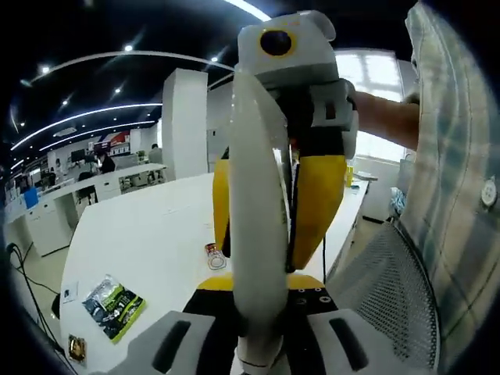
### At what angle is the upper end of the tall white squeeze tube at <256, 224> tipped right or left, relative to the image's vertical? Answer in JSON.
{"direction": "left", "degrees": 3}

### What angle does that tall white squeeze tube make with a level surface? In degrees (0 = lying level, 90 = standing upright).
72°

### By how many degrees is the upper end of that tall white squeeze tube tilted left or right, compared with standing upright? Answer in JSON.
{"direction": "left", "degrees": 3}

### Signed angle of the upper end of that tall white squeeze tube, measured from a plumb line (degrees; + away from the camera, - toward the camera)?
18

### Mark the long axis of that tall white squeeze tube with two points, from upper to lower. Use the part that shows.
<248, 71> and <266, 374>

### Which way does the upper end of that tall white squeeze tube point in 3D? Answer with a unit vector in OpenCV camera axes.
x=-0.06, y=-1.00, z=0.05

